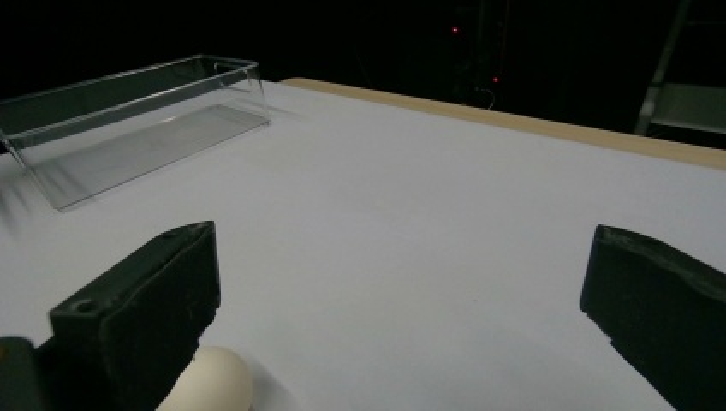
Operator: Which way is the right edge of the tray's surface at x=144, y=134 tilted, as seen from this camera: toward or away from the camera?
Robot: Away.
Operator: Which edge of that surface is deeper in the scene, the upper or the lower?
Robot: Lower.
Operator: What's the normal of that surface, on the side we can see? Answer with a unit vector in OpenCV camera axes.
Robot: x=0.76, y=0.50, z=-0.42
